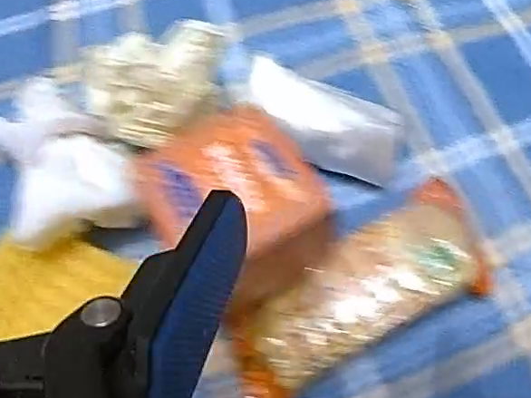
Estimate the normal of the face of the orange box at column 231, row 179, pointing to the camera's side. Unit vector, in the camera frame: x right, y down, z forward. [-0.03, -0.45, -0.89]
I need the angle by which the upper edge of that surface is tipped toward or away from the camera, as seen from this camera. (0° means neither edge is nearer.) Away by 29 degrees
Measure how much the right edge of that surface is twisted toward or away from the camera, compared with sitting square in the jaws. Away by 9 degrees
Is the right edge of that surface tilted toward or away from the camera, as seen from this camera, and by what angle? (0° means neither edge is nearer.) Toward by 5 degrees
